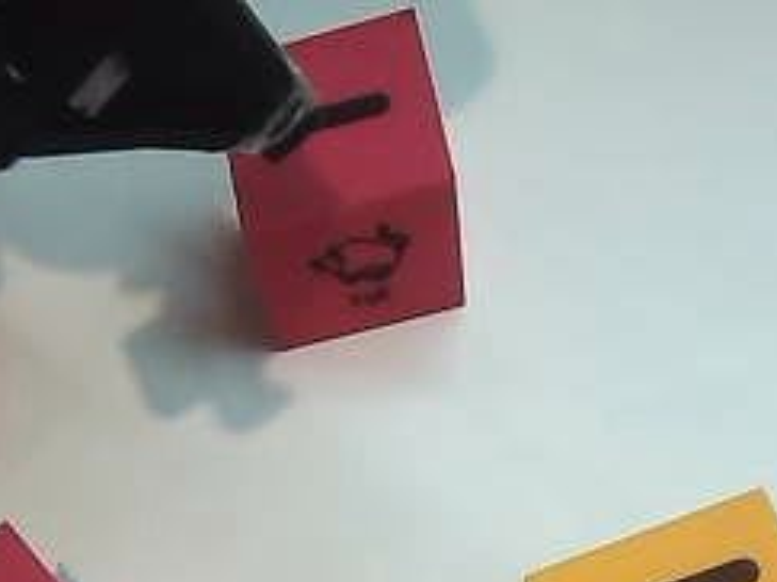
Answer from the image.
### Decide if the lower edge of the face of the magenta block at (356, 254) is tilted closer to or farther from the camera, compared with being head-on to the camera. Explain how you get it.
Normal (right, down, forward): (0.18, 0.79, -0.59)
Result: Farther

